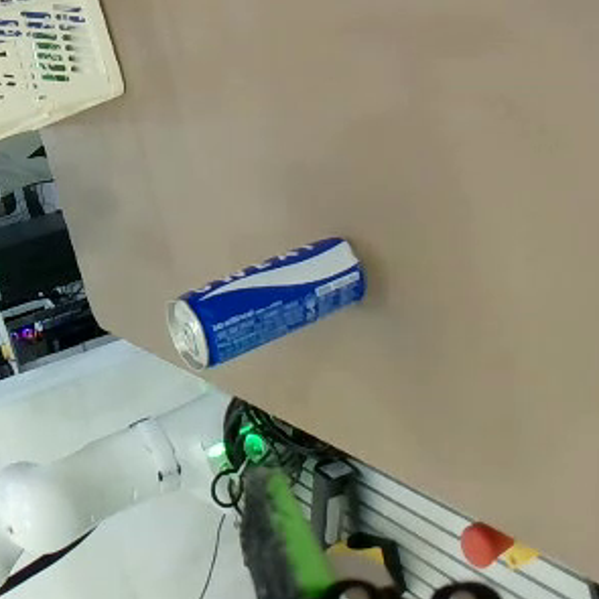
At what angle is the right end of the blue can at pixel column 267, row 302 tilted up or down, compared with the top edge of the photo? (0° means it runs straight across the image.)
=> 25 degrees up
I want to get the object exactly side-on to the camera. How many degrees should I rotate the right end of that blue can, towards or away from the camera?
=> Turn it 28 degrees towards the camera
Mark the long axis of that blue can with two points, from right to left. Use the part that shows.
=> column 358, row 259 and column 175, row 343
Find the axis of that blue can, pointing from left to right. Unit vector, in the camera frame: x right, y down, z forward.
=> x=0.79, y=-0.36, z=0.49
